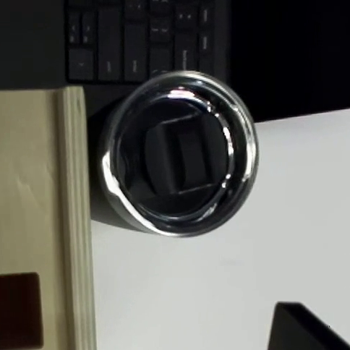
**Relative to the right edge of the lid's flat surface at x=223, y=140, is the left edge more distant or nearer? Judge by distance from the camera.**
Nearer.

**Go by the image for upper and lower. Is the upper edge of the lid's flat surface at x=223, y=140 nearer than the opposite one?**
No.

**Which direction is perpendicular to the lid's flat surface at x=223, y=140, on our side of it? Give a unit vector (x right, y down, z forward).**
[0.48, -0.10, -0.87]

